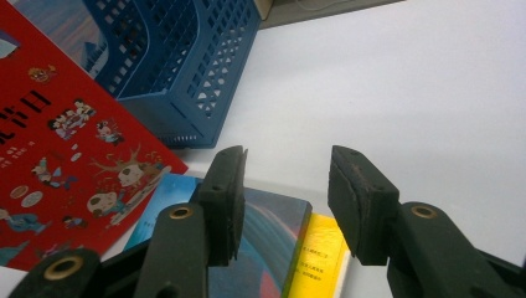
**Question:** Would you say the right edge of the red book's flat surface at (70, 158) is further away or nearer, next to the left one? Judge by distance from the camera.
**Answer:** further away

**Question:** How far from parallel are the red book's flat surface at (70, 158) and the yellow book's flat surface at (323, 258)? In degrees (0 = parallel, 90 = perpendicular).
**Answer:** 85°

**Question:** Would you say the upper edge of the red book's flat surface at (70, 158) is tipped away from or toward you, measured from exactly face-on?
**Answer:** toward

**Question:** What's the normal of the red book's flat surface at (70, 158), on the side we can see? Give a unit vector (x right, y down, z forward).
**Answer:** (0.68, 0.35, -0.65)

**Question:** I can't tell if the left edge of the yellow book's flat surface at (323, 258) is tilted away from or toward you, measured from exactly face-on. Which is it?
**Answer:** away

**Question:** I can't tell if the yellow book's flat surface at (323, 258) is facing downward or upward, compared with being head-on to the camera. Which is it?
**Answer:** up

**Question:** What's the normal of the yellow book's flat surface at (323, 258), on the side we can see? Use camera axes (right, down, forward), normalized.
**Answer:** (-0.33, -0.53, -0.78)

